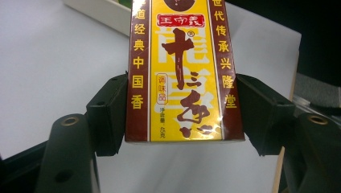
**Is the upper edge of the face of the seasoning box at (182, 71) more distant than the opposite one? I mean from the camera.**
yep

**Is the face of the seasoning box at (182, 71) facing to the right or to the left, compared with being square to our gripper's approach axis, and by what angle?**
5 degrees to the right

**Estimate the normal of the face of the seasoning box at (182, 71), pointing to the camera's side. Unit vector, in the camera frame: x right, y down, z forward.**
x=0.07, y=-0.28, z=-0.96

